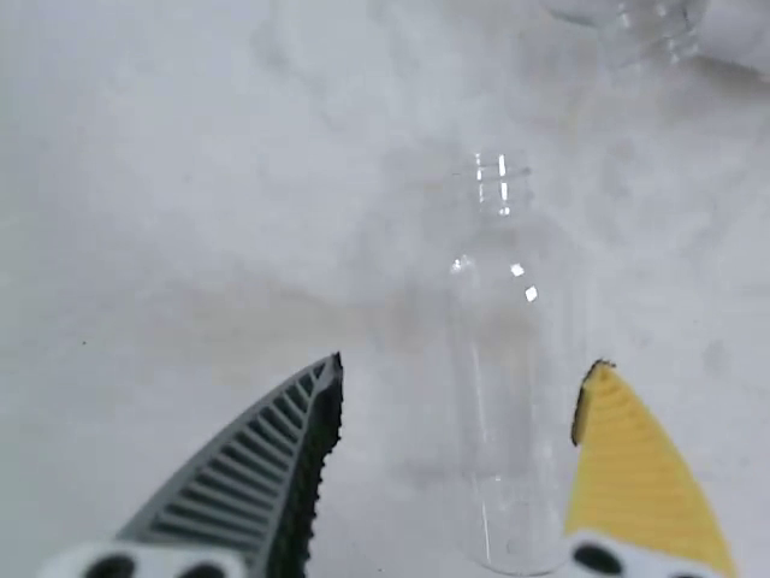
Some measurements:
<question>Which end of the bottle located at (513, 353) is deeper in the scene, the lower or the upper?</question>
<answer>Lower</answer>
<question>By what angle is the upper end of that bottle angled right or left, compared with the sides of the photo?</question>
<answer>Left by 1 deg</answer>
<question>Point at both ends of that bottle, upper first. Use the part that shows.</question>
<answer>(511, 152) and (516, 574)</answer>
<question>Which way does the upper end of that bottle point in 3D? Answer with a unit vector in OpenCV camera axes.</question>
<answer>[-0.07, -0.96, -0.26]</answer>
